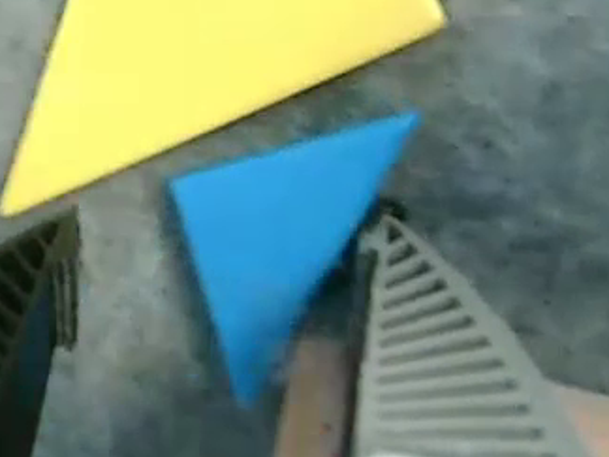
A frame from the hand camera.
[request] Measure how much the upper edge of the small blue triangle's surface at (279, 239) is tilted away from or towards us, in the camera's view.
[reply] 13 deg towards
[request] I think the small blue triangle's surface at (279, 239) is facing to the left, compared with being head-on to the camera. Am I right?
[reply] Yes
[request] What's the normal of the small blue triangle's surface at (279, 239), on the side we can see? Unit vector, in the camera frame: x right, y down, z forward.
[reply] x=-0.11, y=0.22, z=-0.97
